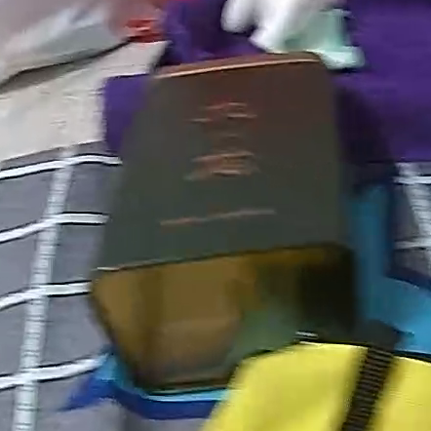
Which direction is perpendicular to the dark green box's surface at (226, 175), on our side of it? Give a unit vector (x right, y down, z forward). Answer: (-0.17, -0.75, -0.64)
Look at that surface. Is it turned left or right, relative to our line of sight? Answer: Left.
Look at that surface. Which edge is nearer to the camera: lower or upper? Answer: Lower.
